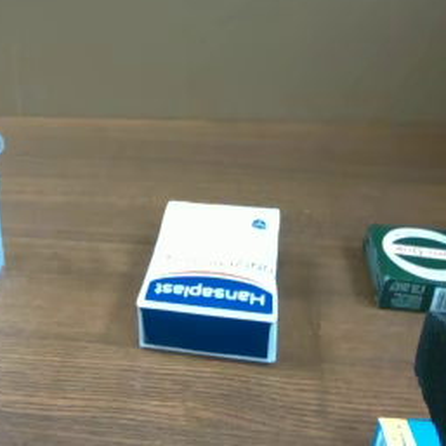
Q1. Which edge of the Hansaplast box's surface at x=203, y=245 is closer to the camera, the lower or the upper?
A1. lower

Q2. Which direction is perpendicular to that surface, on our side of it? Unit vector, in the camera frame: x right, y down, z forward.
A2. (-0.02, -0.82, -0.58)

